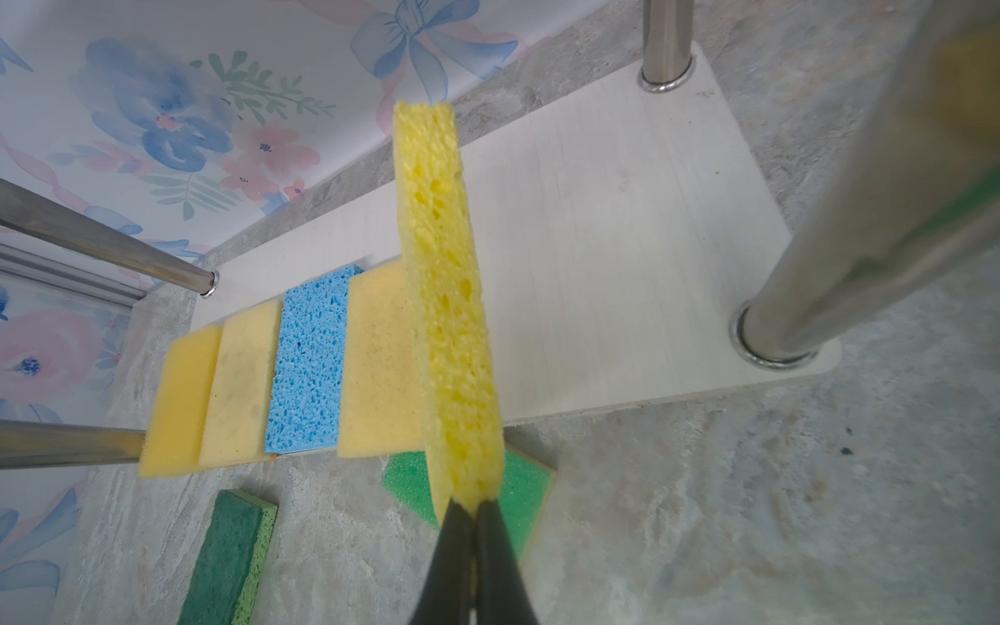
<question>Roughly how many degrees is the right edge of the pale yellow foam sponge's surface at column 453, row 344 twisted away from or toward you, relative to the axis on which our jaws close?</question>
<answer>Away from me by 9 deg</answer>
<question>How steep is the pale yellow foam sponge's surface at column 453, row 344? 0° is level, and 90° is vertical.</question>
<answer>37 deg</answer>
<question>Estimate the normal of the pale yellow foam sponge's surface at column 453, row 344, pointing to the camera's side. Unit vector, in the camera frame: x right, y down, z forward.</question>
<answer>[0.23, -0.19, -0.95]</answer>
